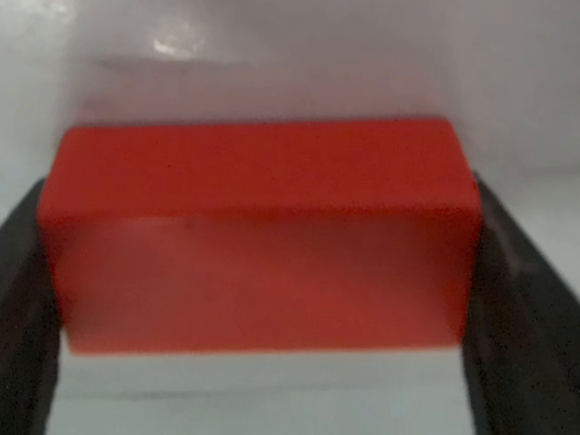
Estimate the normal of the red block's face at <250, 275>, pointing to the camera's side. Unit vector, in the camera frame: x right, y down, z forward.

[0.04, 0.76, -0.65]

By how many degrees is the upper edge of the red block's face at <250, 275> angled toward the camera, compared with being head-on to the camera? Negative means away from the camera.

53

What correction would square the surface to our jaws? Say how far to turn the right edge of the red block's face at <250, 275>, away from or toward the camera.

0°

